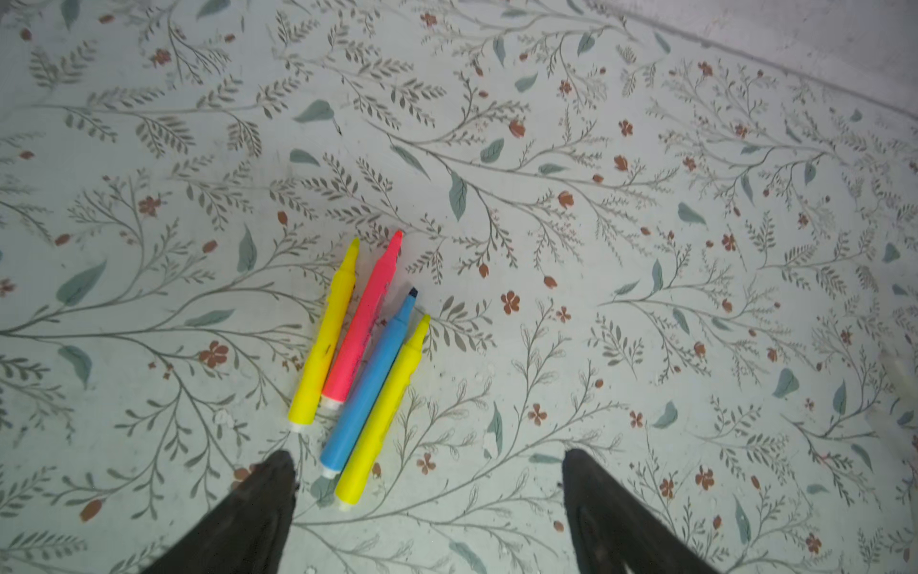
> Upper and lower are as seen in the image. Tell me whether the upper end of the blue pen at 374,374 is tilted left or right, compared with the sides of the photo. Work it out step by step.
Ends: upper 416,288; lower 325,477
Result: Right
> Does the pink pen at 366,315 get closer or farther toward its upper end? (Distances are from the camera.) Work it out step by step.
Ends: upper 399,230; lower 328,409
Axis, lower to upper (right, down, forward): [0.30, -0.90, 0.32]
Result: Farther
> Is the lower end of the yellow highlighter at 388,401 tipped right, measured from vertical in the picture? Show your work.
Ends: lower 340,508; upper 428,314
Result: Nope
